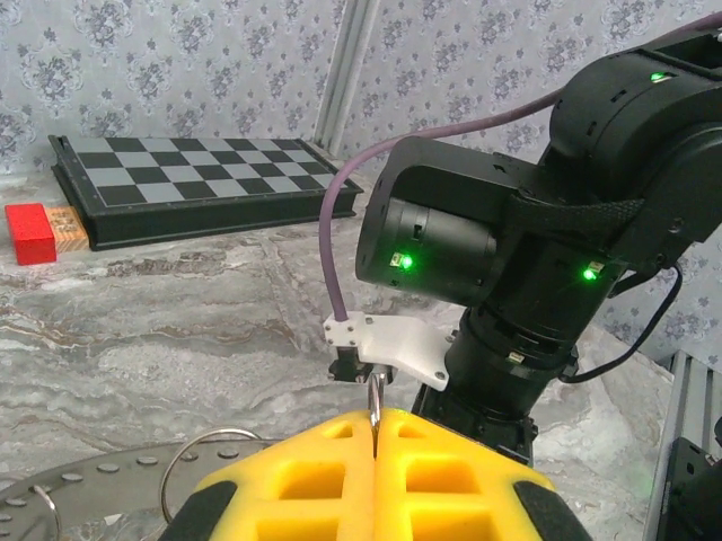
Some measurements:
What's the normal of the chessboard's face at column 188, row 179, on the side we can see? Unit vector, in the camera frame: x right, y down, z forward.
(0.29, -0.78, -0.55)

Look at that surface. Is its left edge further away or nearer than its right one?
nearer

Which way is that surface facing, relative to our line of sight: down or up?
up

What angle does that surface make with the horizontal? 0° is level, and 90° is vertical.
0°

